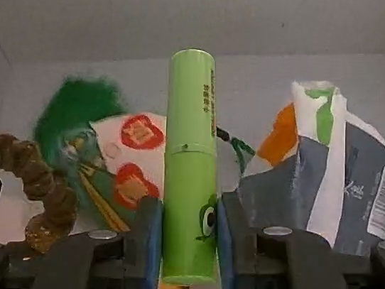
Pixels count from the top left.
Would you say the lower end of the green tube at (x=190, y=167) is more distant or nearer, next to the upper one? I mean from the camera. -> nearer
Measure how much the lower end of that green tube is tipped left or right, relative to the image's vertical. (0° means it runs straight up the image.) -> left by 1°
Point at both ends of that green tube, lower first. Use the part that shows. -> (x=188, y=285) and (x=191, y=48)
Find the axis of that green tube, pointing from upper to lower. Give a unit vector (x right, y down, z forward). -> [-0.01, 0.84, -0.54]
